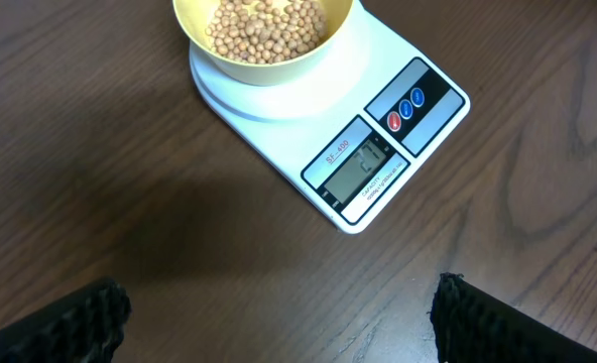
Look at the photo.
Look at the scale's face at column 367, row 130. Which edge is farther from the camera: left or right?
the right edge
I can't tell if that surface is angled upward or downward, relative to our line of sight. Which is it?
upward
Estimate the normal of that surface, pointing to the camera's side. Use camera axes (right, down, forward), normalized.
[0.12, -0.22, -0.97]
